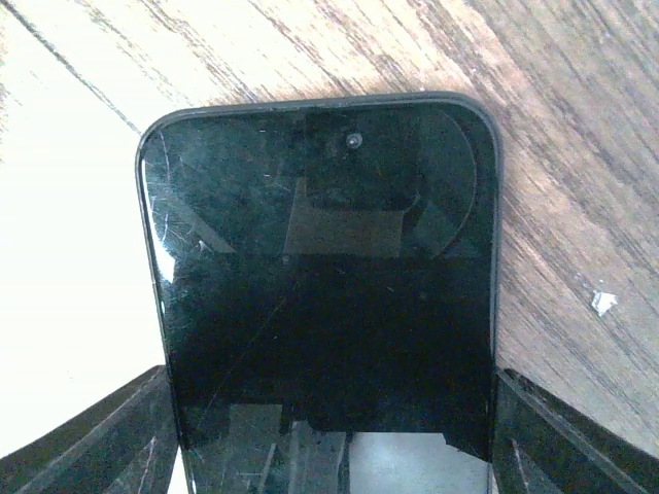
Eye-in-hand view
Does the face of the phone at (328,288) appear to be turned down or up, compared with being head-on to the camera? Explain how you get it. Normal (right, down, forward): (-0.04, 0.21, -0.98)
Result: down
